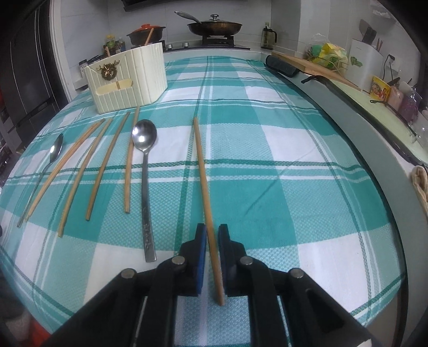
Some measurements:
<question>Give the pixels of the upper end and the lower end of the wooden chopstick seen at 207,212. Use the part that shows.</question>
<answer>195,117 and 222,305</answer>
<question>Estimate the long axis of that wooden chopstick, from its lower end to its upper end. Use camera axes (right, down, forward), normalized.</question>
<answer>(-0.14, -0.73, 0.67)</answer>
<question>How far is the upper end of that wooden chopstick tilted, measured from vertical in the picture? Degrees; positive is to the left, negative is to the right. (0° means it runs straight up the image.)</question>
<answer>8</answer>
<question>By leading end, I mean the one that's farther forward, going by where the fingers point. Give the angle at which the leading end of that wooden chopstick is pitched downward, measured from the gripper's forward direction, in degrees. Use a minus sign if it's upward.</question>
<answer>-36</answer>
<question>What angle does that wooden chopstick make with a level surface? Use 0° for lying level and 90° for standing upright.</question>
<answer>1°</answer>
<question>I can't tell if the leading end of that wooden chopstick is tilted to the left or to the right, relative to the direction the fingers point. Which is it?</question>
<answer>Left</answer>
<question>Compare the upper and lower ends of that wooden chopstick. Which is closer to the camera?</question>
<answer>Lower</answer>
